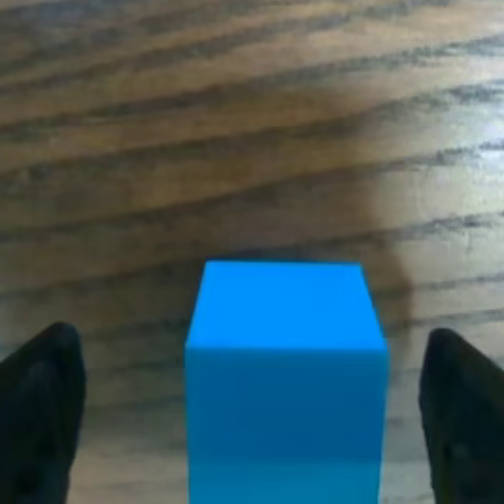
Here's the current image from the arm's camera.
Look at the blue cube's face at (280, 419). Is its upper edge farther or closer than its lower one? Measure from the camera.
Closer

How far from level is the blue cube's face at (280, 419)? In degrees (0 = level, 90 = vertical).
4 degrees

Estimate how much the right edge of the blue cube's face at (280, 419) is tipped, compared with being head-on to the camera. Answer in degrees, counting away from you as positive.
3

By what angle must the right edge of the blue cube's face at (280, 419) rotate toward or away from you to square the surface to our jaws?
0 degrees

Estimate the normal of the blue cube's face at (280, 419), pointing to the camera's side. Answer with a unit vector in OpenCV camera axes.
x=0.00, y=0.30, z=-0.95

